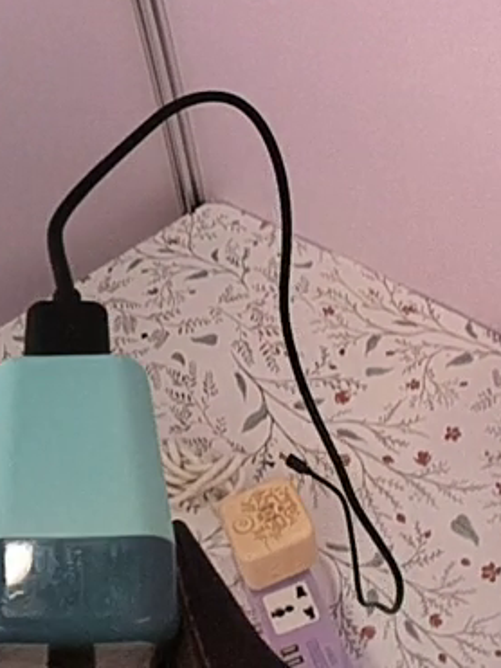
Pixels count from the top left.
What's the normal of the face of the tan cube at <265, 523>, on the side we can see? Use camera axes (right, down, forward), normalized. [-0.17, -0.69, -0.70]
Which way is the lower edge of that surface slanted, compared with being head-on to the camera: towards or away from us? Towards us
